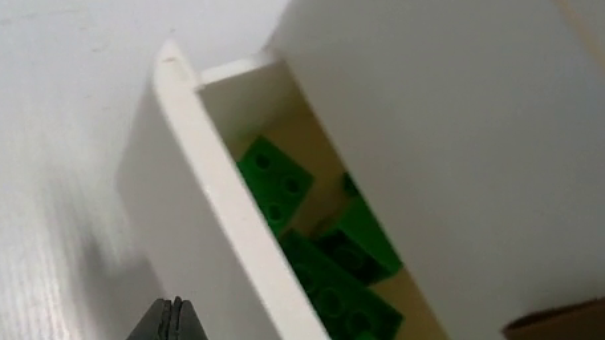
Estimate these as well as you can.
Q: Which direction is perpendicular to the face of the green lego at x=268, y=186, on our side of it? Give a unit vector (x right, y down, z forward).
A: [0.46, -0.44, -0.77]
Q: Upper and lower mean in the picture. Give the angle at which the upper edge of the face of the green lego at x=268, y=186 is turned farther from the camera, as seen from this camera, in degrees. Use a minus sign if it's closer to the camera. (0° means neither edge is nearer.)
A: 27
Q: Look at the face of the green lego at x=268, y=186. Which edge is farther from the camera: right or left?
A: right
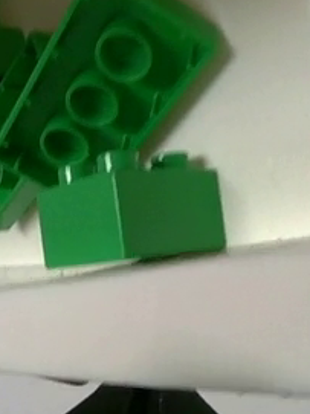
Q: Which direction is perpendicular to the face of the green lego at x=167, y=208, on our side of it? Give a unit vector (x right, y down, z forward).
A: [0.57, -0.25, -0.78]
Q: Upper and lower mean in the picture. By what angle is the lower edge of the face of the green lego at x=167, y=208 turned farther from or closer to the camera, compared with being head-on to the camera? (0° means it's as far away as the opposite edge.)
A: 18 degrees closer
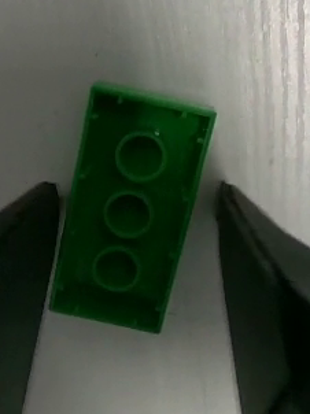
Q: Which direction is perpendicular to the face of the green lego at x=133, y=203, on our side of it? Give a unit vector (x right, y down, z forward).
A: [-0.03, 0.36, -0.93]
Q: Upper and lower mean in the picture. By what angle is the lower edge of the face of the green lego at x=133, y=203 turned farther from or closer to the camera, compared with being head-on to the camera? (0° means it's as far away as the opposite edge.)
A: 21 degrees farther
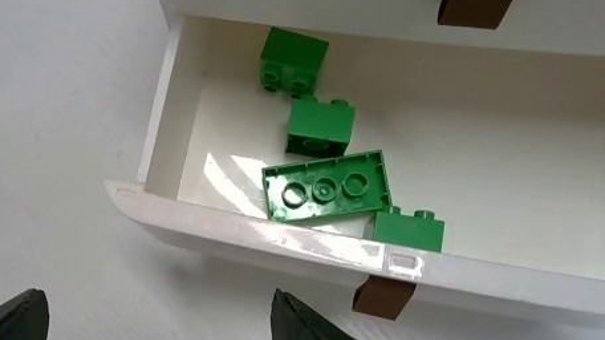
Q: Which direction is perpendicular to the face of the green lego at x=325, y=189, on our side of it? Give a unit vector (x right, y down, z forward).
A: [0.04, -0.23, -0.97]
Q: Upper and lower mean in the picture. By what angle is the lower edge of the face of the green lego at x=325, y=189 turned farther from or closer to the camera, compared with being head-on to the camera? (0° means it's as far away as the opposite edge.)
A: 11 degrees closer
